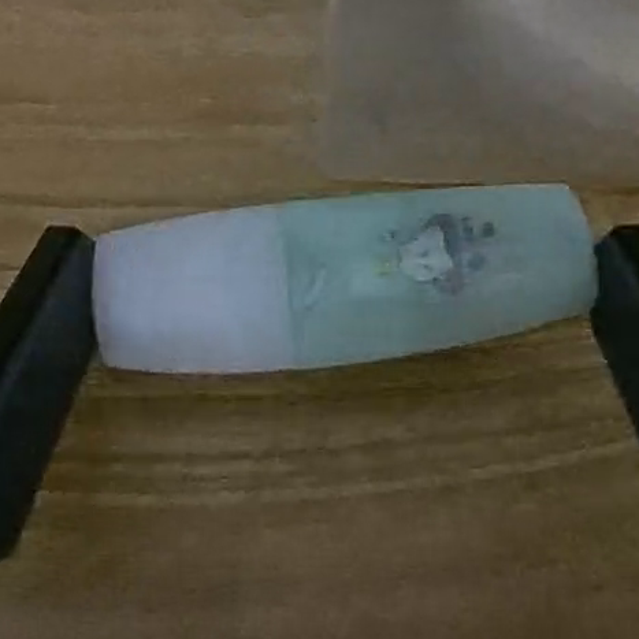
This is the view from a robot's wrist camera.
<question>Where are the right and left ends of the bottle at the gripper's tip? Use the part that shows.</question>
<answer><593, 238> and <91, 314></answer>
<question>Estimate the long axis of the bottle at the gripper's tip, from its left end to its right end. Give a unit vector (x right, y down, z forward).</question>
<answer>[0.99, -0.15, 0.00]</answer>
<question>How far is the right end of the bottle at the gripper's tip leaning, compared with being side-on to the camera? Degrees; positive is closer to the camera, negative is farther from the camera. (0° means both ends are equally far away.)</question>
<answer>-2</answer>
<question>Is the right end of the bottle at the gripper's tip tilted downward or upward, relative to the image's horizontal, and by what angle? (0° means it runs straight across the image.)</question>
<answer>Up by 9°</answer>
